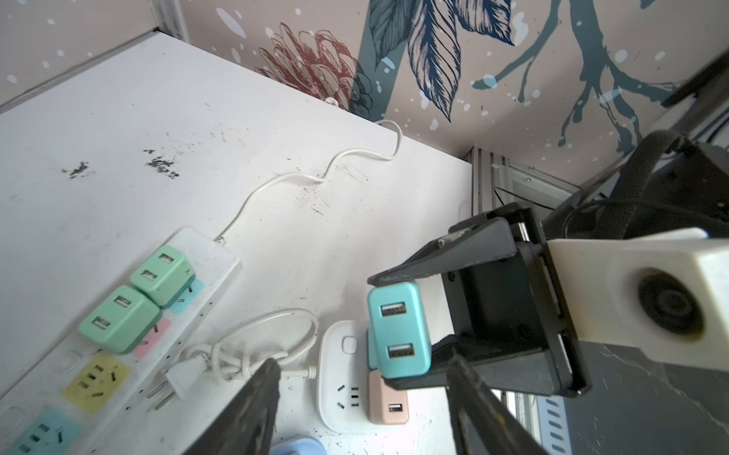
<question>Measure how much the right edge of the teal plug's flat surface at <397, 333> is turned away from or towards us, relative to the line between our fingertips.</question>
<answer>towards us by 12°</answer>
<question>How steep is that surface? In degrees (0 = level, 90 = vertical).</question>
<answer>35°</answer>
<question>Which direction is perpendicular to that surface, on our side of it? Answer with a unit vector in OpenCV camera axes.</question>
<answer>[-0.18, -0.13, -0.97]</answer>
